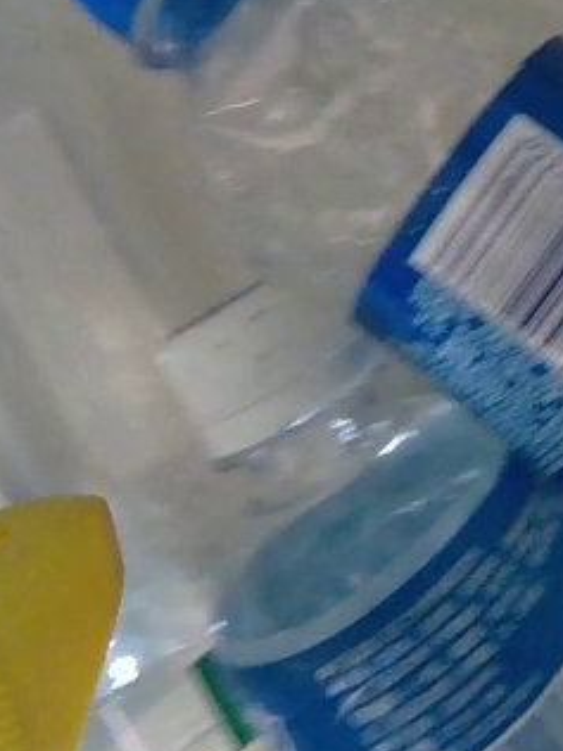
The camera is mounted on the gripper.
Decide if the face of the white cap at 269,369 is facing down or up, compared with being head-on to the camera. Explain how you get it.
Normal (right, down, forward): x=-0.22, y=0.47, z=-0.85
Result: Down
